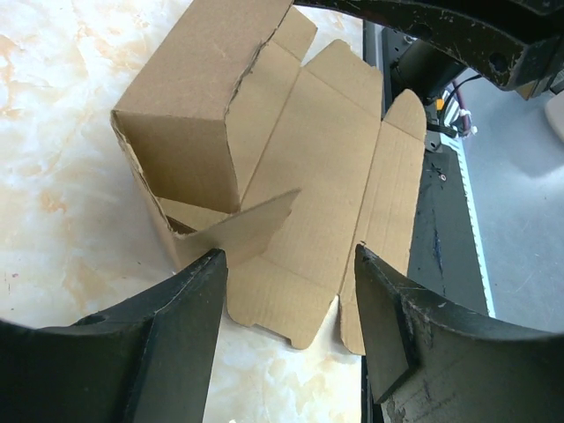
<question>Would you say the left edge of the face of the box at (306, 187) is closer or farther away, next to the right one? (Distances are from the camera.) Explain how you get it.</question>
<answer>Normal (right, down, forward): (0.43, -0.40, -0.81)
Result: closer</answer>
